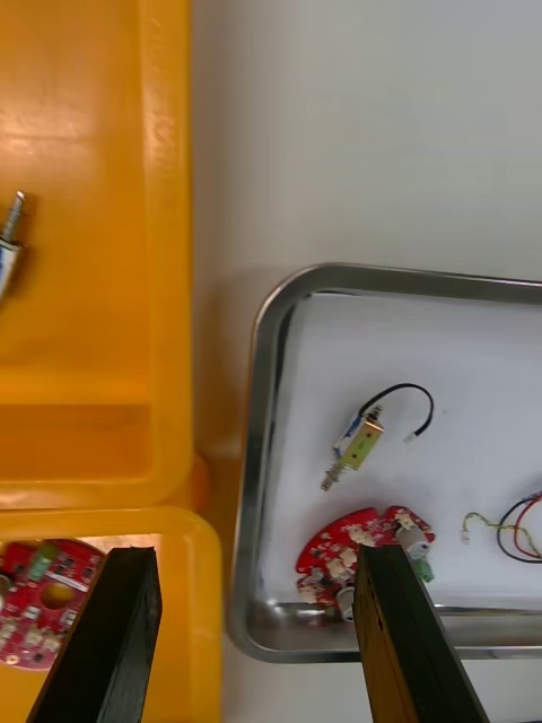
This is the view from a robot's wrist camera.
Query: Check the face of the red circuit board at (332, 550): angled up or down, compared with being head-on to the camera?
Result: down
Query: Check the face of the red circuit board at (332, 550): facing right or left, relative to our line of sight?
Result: right
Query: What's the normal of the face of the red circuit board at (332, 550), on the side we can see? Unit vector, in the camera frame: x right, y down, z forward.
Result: [0.18, 0.43, -0.88]
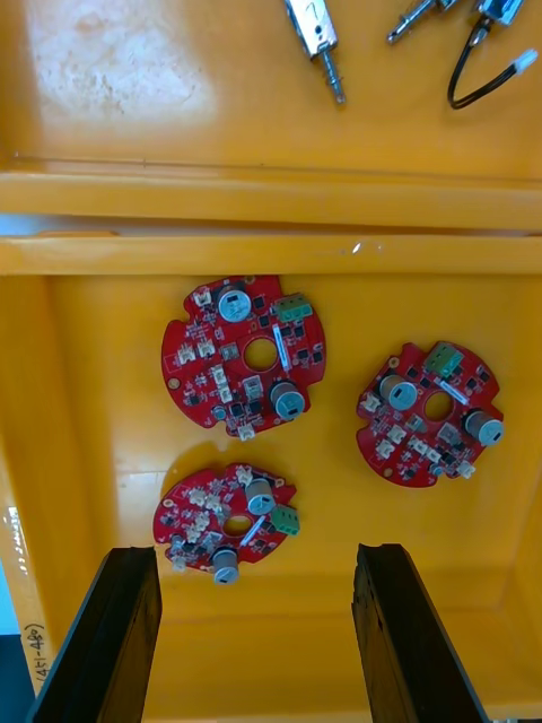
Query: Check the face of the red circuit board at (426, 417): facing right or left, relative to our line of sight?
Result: right
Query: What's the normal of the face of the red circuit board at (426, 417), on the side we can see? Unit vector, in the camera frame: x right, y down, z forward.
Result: [0.18, 0.25, -0.95]
